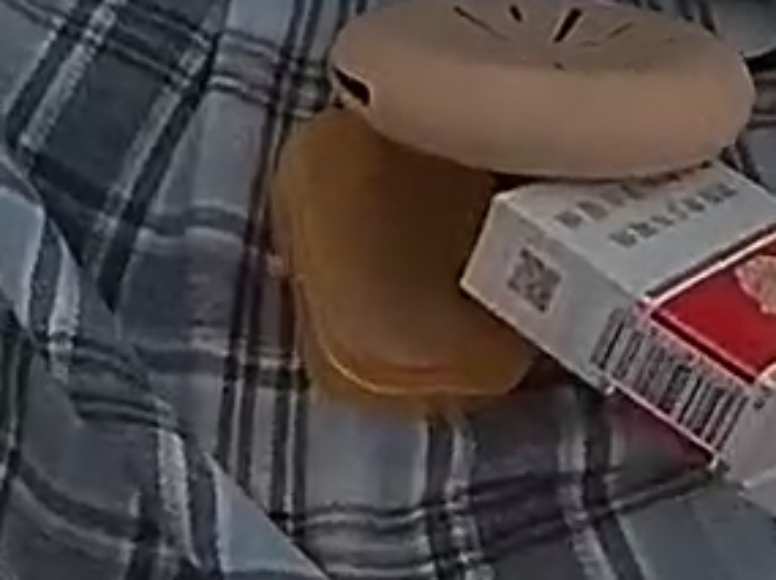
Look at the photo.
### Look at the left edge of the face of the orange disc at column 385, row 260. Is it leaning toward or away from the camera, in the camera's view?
Toward the camera.

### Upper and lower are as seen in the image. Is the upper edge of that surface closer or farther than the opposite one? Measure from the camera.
Farther.

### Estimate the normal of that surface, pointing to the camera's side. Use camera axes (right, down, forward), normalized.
(0.18, -0.44, -0.88)

